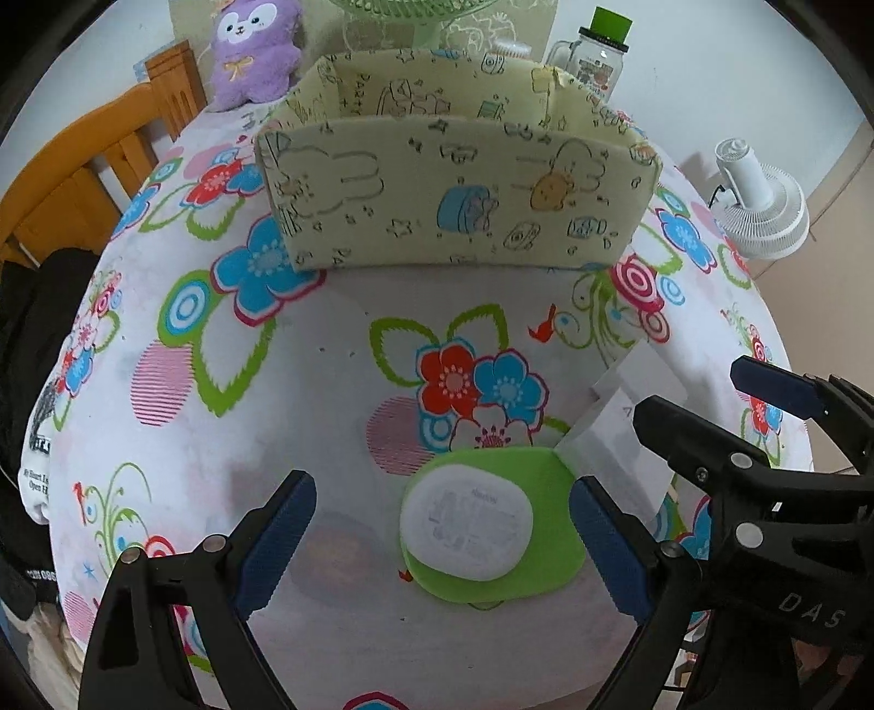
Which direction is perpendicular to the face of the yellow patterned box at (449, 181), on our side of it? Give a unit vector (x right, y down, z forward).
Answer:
x=0.07, y=0.90, z=-0.43
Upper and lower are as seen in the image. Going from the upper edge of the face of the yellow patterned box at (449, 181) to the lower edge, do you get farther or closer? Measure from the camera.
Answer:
farther
